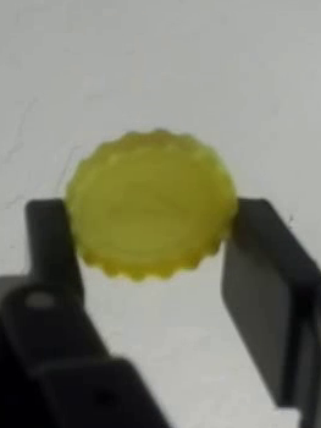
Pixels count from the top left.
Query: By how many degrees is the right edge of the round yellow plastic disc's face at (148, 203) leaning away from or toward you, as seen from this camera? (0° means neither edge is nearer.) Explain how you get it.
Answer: Normal (right, down, forward): (0.09, 0.07, -0.99)
Result: 5 deg away
